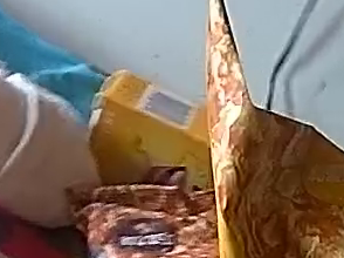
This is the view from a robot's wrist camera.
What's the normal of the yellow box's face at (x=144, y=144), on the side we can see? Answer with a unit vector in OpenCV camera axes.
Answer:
[-0.08, 0.24, -0.97]
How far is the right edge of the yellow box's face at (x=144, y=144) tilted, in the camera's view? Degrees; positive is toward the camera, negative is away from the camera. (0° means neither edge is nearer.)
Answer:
7
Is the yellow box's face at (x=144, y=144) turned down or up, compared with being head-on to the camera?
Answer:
Down.
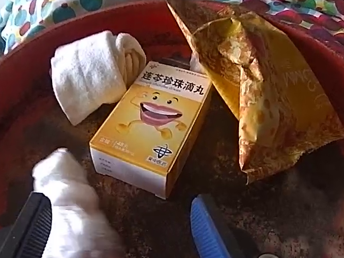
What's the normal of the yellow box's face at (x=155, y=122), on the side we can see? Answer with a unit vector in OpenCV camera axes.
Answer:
[0.02, -0.63, -0.77]
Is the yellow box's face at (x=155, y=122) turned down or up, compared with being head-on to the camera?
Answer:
Up.
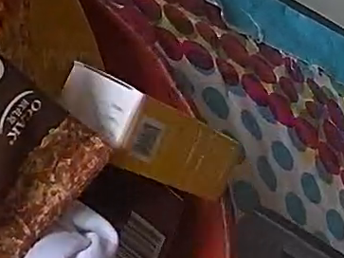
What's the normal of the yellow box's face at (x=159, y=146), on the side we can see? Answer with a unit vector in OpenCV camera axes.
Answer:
[0.68, 0.37, -0.64]
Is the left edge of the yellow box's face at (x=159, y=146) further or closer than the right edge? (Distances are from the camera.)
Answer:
Closer.
